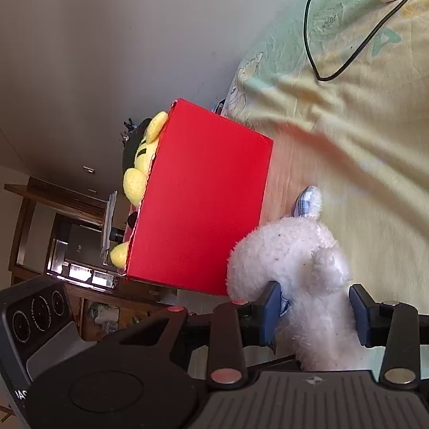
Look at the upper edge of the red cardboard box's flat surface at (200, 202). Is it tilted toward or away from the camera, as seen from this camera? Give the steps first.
Normal (right, down, forward): (0.36, -0.16, -0.92)
Result: away

